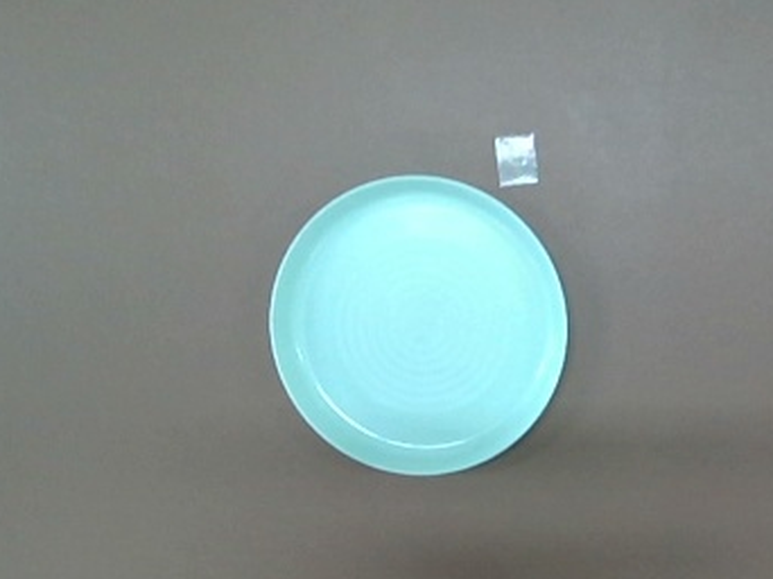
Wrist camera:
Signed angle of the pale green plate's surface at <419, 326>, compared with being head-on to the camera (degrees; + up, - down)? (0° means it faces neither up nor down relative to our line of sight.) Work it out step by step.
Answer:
Normal (right, down, forward): (-0.19, 0.04, -0.98)
Result: -5
